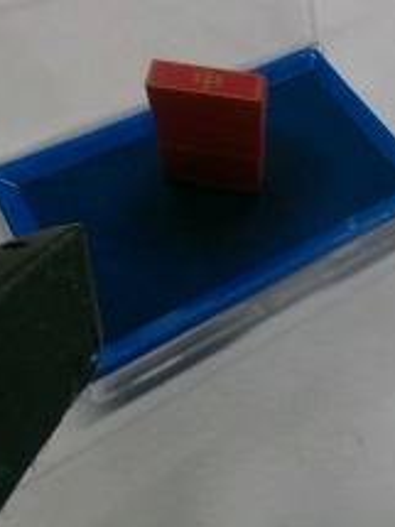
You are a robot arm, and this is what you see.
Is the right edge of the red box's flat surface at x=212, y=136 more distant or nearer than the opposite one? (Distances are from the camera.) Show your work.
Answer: Normal (right, down, forward): x=-0.16, y=0.85, z=-0.49
Result: Nearer.
